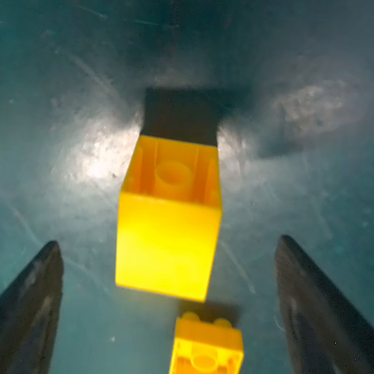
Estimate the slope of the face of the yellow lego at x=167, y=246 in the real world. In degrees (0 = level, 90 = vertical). 1 deg
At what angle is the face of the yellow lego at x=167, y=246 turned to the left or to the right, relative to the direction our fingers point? 7 deg to the left
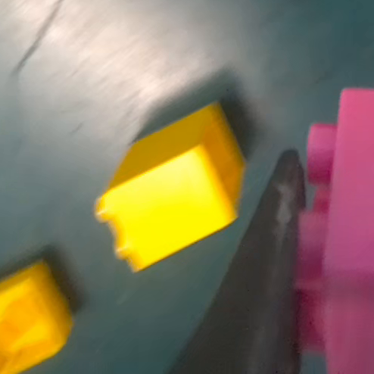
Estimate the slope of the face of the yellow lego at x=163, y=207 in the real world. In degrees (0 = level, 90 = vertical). 1 deg
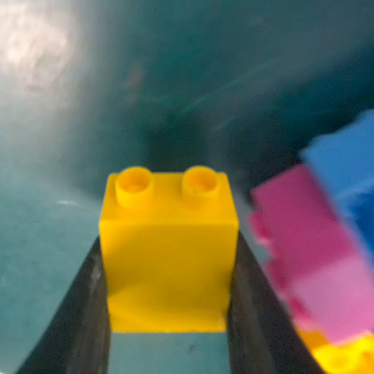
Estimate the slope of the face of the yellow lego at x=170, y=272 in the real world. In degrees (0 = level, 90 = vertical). 5 deg
